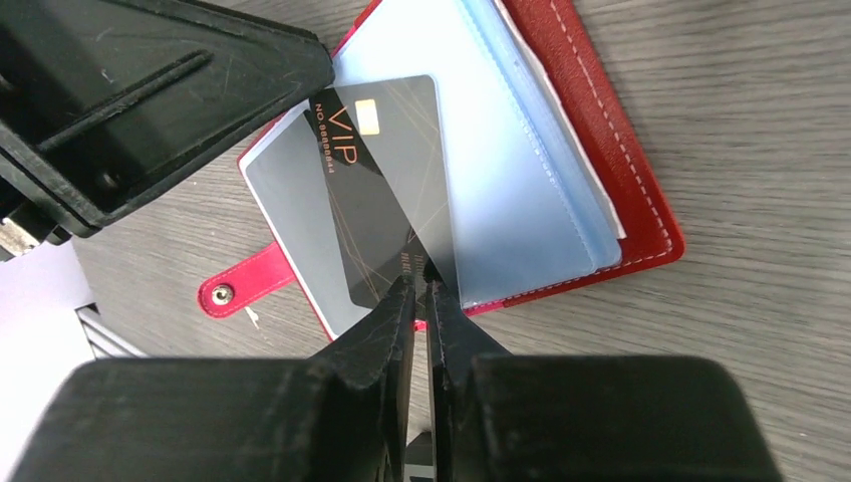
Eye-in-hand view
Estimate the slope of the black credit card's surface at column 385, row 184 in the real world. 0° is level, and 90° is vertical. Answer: 1°.
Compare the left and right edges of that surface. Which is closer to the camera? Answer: The right edge.
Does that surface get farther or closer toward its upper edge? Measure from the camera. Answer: Closer.
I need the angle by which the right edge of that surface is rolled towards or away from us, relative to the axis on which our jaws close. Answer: Towards us by 34°.
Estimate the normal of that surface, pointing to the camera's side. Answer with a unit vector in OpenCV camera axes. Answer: (-0.56, 0.34, -0.75)
